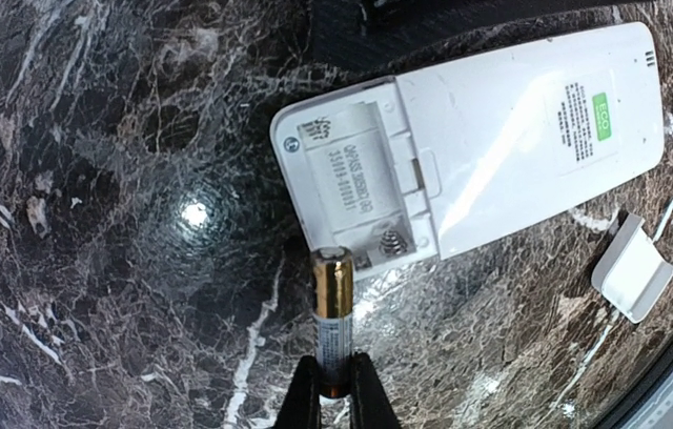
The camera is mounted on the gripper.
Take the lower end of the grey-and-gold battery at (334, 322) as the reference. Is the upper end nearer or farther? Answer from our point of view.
nearer

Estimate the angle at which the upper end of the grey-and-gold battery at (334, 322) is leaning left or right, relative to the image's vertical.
right by 1°

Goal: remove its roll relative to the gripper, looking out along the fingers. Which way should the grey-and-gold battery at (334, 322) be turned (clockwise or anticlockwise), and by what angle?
turn it anticlockwise by 1°

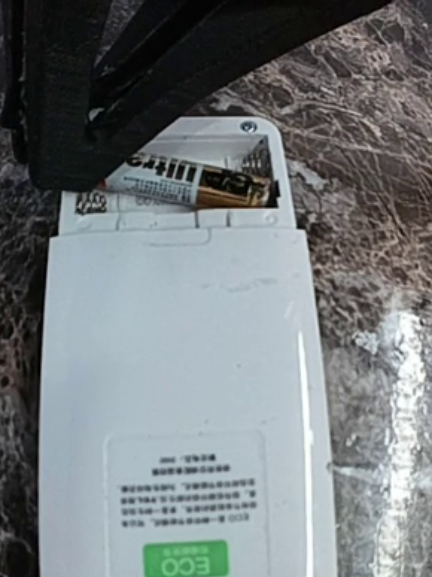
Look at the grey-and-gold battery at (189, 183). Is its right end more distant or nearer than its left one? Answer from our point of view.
nearer

